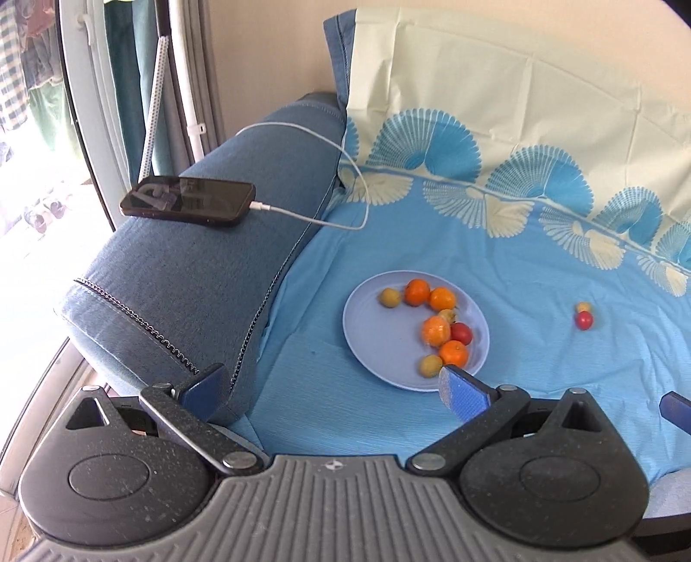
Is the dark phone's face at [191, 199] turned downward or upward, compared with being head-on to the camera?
up
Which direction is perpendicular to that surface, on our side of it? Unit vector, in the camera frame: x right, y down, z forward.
(0.16, -0.65, -0.74)
